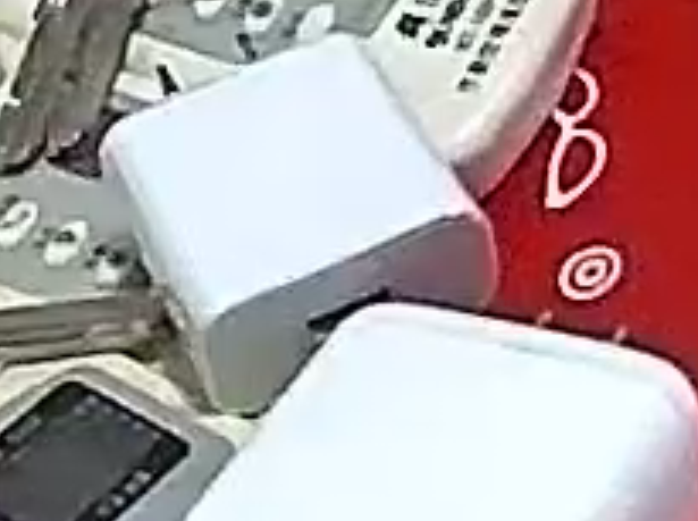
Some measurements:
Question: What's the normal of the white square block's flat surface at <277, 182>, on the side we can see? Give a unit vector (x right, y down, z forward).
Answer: x=-0.13, y=-0.62, z=-0.77

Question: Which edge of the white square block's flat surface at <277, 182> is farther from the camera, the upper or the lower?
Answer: upper

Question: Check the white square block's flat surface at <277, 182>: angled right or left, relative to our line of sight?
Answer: left

